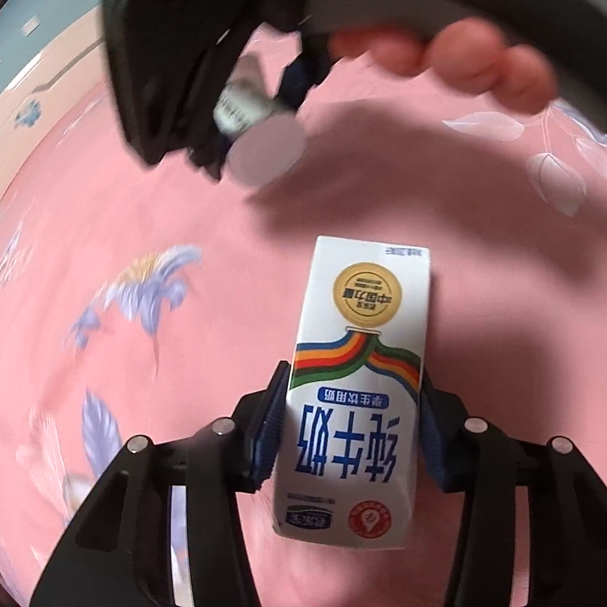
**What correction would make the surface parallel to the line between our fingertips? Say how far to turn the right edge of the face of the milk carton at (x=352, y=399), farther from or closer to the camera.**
0°.

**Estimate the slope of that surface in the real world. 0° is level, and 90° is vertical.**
9°.

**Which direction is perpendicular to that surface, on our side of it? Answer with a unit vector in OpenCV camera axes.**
(-0.13, -0.39, -0.91)

